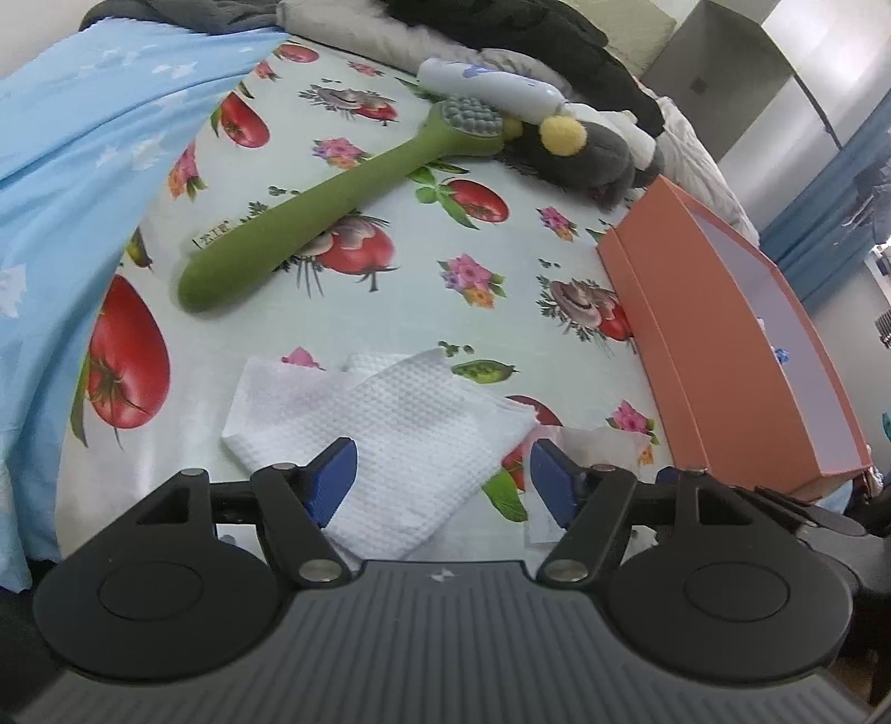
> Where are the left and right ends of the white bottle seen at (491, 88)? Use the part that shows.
(418, 70) and (562, 111)
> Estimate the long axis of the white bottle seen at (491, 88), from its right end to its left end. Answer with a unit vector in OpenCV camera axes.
x=-0.78, y=-0.53, z=0.33
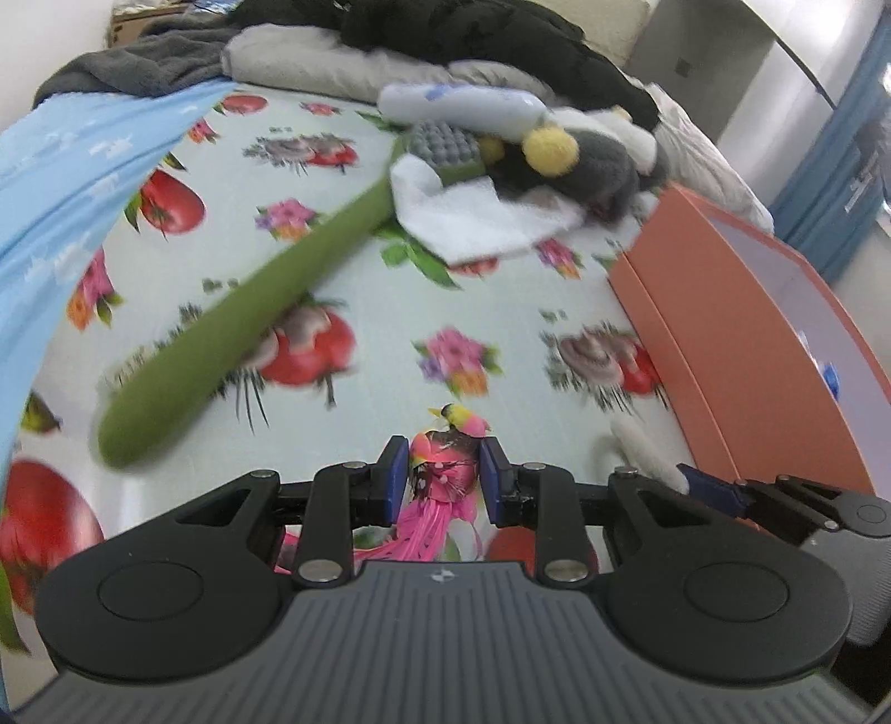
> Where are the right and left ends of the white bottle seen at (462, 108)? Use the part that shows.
(546, 121) and (377, 101)
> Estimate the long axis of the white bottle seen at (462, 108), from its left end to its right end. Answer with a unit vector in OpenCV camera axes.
x=0.82, y=0.40, z=-0.40
